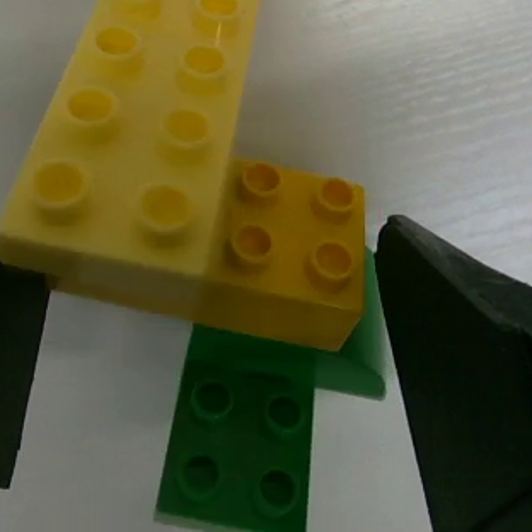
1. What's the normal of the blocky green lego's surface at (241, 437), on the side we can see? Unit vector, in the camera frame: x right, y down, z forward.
x=0.10, y=-0.48, z=-0.87
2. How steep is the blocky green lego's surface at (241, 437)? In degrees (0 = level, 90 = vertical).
54 deg.
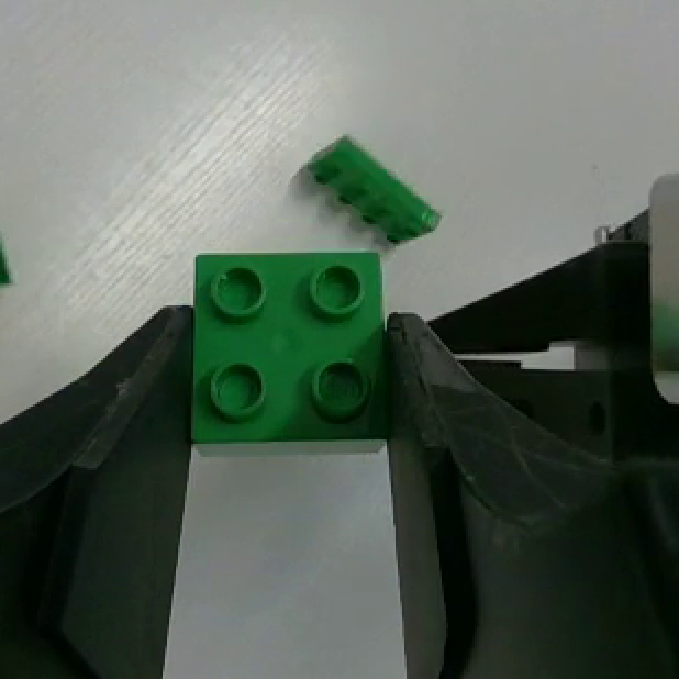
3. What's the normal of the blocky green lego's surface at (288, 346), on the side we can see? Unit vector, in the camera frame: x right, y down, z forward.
x=0.06, y=-0.20, z=-0.98
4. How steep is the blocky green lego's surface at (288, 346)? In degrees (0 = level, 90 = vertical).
20 deg.
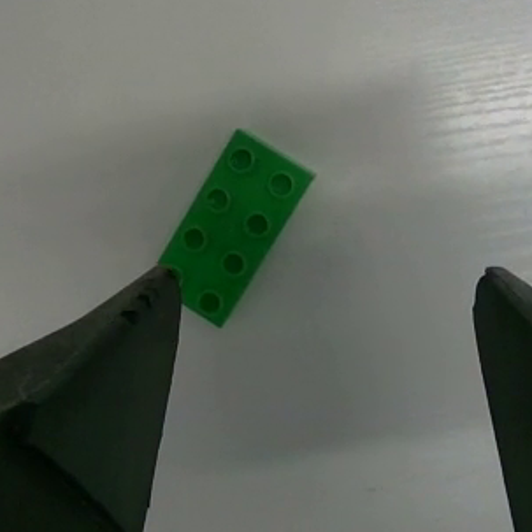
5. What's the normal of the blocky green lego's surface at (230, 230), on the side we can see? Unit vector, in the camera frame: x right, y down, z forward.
x=-0.13, y=0.23, z=-0.96
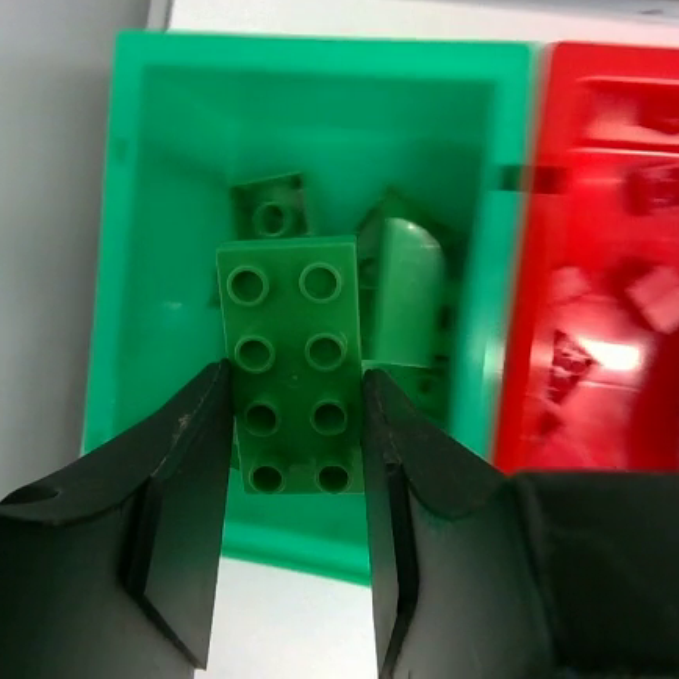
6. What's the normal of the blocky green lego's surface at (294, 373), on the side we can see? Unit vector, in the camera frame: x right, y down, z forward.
x=-0.04, y=0.28, z=-0.96
